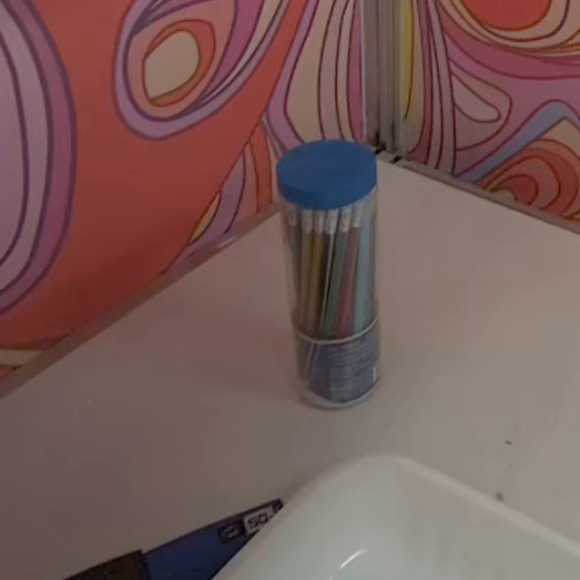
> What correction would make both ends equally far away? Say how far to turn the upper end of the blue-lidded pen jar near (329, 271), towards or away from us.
turn it 40 deg away from us
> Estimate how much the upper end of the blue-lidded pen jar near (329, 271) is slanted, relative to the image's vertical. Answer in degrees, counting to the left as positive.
3
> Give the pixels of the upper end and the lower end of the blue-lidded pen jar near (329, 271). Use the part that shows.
(323, 141) and (336, 407)
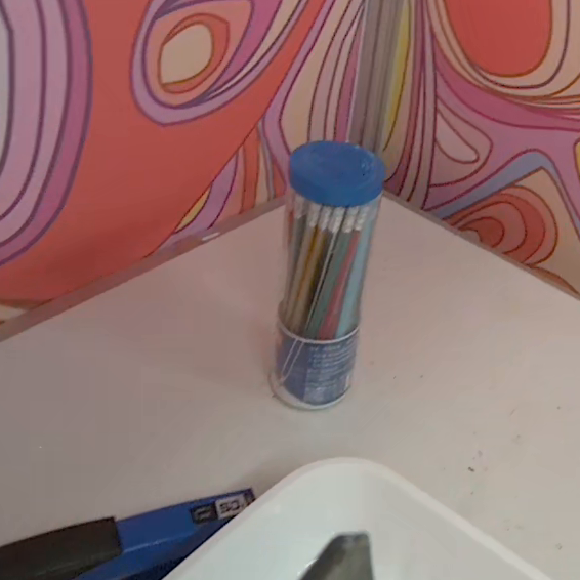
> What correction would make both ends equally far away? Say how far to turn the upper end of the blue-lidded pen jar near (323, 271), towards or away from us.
turn it 38 deg away from us
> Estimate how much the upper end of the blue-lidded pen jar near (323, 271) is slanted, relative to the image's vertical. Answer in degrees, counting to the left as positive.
-8
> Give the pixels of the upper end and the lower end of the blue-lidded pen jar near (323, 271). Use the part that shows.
(341, 142) and (304, 408)
